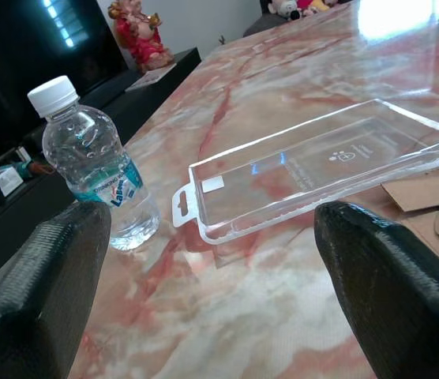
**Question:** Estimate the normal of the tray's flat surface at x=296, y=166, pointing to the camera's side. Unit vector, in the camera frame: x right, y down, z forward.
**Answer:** [-0.32, -0.77, -0.56]

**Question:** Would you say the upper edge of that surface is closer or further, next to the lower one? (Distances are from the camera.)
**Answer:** Further.

